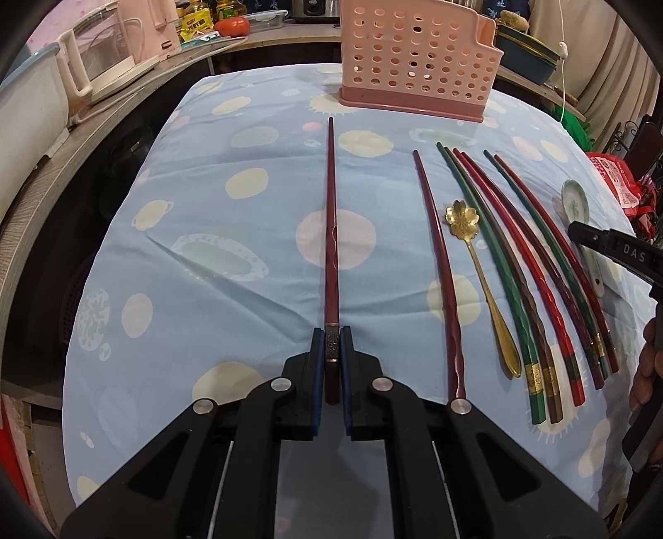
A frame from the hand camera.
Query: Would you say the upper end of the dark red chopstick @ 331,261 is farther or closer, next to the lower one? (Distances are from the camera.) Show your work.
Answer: Ends: upper 330,117; lower 332,404
Axis, lower to upper (right, down, forward): (0.00, -0.87, 0.49)
Result: Farther.
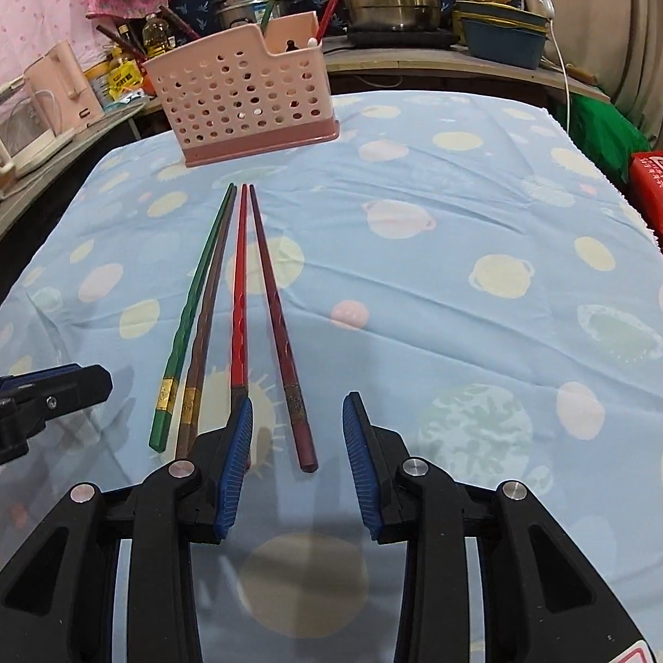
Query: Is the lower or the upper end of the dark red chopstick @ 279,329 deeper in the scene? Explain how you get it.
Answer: Ends: lower 310,472; upper 251,184
Axis, upper to lower (right, down, forward): (0.25, 0.77, -0.59)
Result: Upper.
